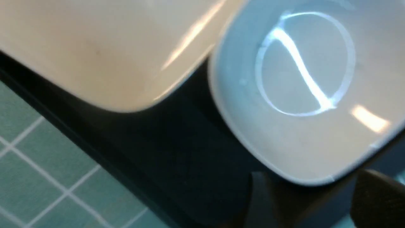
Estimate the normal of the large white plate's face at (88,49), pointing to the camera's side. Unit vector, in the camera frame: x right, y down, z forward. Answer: (0.18, 0.17, -0.97)
